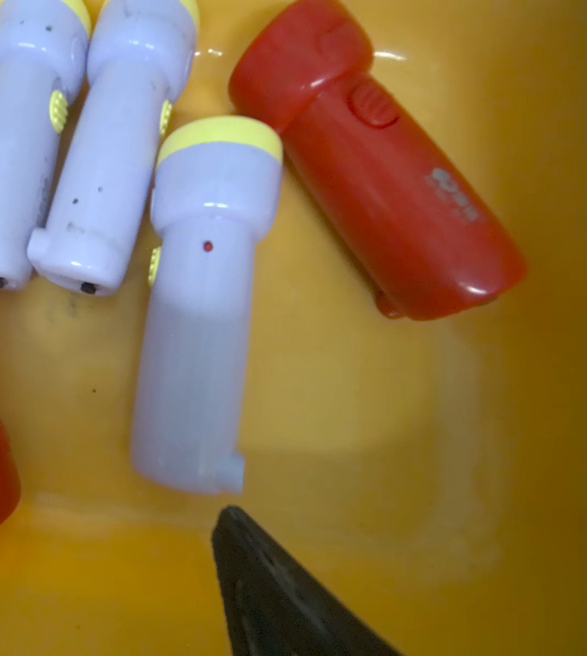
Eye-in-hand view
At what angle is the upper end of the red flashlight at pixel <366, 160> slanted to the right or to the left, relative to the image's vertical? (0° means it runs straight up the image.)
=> 33° to the left
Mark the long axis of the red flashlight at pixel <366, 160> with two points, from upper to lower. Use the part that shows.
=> <275, 18> and <462, 311>
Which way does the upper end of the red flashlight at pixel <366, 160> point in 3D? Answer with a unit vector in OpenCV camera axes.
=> [-0.45, -0.89, -0.11]
